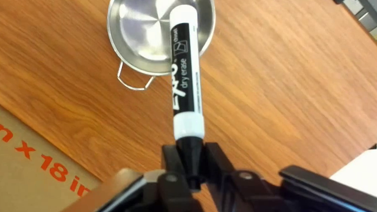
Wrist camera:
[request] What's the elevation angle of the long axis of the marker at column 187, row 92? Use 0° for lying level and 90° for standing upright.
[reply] 40 degrees.
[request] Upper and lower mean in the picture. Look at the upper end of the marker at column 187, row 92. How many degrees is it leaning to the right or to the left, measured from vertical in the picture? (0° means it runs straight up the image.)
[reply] 3 degrees left.
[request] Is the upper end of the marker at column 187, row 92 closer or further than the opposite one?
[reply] Further.
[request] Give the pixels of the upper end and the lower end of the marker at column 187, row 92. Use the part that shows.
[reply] column 183, row 4 and column 191, row 174
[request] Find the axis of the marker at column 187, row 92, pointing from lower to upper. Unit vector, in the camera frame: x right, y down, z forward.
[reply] x=-0.05, y=-0.92, z=0.38
